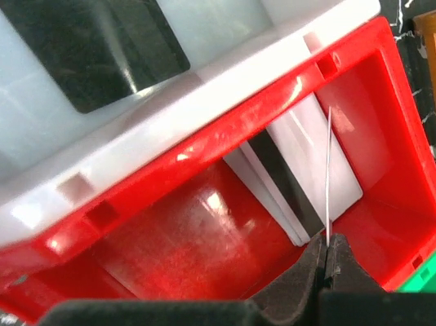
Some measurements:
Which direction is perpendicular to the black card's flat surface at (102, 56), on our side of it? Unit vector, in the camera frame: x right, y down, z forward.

[0.22, 0.14, -0.97]

